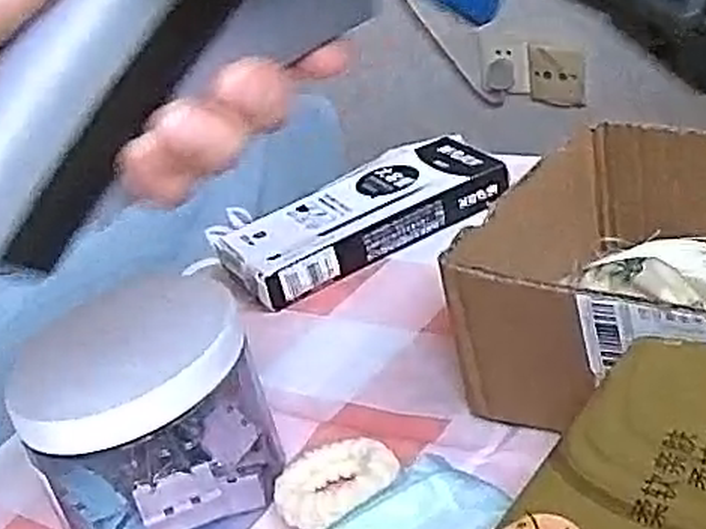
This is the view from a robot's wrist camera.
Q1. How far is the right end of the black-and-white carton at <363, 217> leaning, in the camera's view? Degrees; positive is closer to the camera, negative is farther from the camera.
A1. -22

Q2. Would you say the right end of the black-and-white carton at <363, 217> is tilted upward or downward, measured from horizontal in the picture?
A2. Upward

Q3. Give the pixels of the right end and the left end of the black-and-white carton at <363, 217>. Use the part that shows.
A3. <503, 155> and <226, 284>

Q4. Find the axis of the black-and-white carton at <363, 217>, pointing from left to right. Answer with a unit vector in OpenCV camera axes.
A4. [0.85, -0.39, 0.35]

